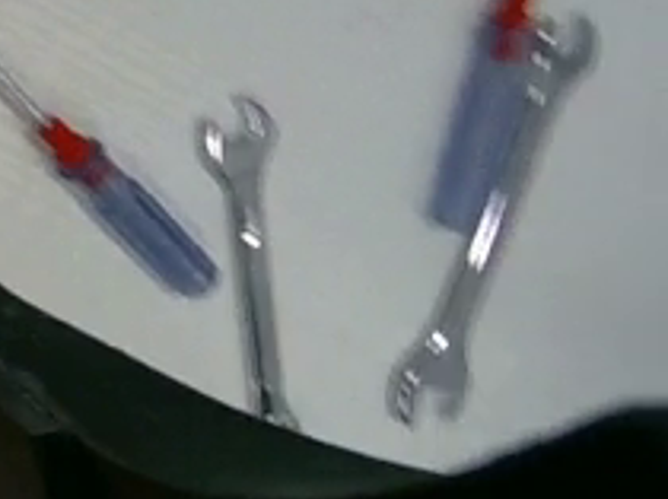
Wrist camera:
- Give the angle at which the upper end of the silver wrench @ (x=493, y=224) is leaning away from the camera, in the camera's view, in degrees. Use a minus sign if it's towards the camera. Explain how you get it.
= Ends: upper (x=580, y=14); lower (x=409, y=425)
Axis, lower to upper (right, down, forward): [0.35, -0.93, -0.10]
Result: -3
